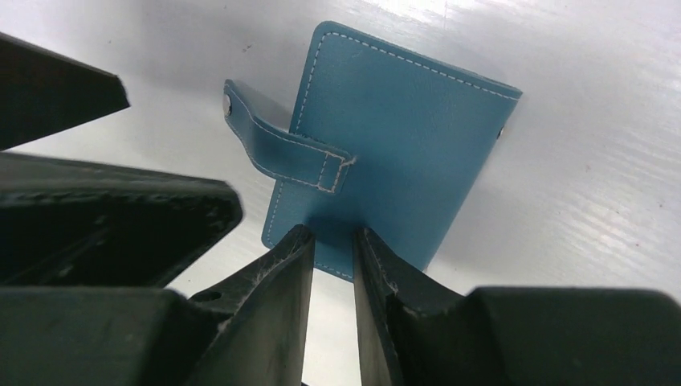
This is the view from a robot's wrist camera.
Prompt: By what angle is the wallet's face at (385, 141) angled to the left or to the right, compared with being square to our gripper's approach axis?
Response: 7° to the left

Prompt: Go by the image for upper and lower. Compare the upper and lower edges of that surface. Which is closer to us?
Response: the upper edge

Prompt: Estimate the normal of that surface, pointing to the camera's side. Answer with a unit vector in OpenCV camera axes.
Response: [-0.10, 0.42, -0.90]

